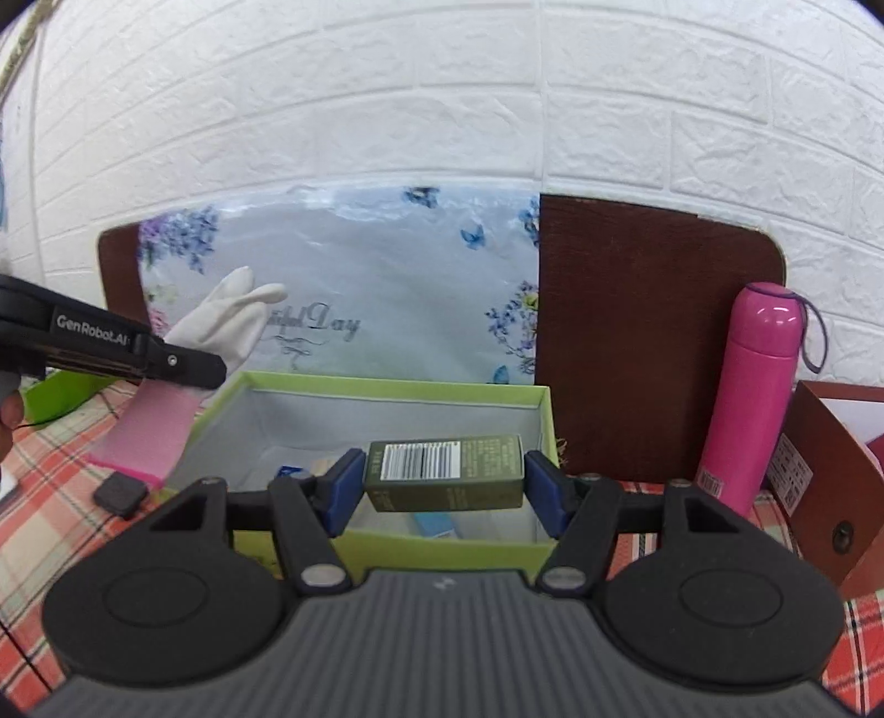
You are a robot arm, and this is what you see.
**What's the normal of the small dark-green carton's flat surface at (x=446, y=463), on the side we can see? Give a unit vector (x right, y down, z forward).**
(-0.10, -0.79, -0.61)

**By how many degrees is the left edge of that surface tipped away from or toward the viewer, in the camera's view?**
7 degrees away.

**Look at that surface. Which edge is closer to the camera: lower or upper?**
Lower.

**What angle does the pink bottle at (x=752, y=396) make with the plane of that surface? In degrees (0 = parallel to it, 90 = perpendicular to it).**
70 degrees.

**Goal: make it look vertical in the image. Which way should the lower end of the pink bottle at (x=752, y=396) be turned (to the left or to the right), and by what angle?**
Turn it 13 degrees right.

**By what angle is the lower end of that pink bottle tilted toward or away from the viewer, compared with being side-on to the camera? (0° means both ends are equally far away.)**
21 degrees away.

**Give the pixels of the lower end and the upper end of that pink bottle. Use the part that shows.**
(x=719, y=507) and (x=769, y=283)

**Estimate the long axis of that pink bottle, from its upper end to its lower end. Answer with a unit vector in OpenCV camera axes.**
(0.04, 0.95, 0.31)

